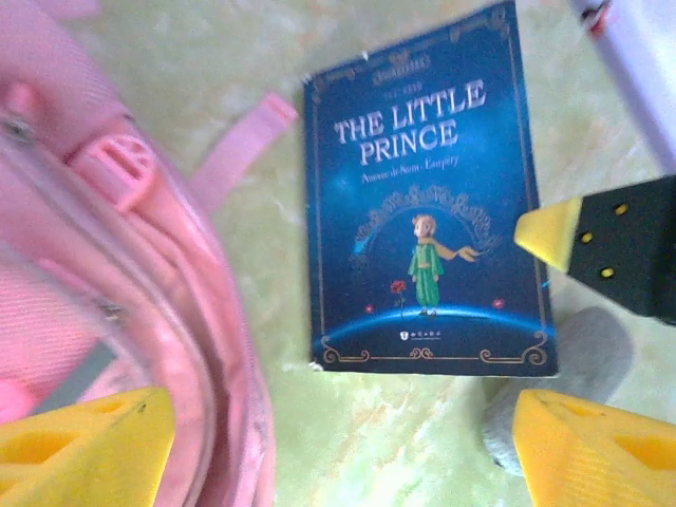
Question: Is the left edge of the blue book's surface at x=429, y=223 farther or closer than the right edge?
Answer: farther

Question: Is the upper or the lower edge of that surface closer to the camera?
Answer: the lower edge

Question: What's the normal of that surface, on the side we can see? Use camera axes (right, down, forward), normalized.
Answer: [-0.52, -0.10, -0.85]

